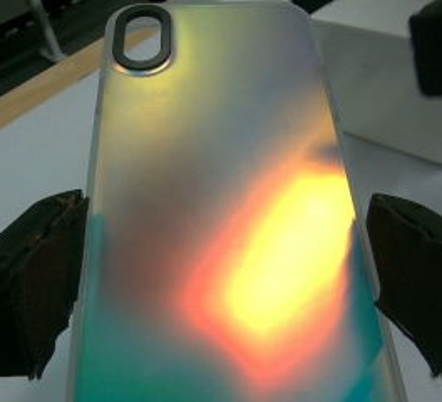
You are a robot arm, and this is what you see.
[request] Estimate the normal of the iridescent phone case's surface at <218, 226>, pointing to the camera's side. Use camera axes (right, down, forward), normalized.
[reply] x=0.10, y=-0.41, z=-0.91
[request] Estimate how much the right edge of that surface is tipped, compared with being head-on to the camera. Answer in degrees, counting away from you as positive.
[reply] 6
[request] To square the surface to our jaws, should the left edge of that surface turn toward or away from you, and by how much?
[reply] Turn it away from me by 1°.
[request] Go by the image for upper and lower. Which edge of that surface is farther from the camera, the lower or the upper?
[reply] Upper.
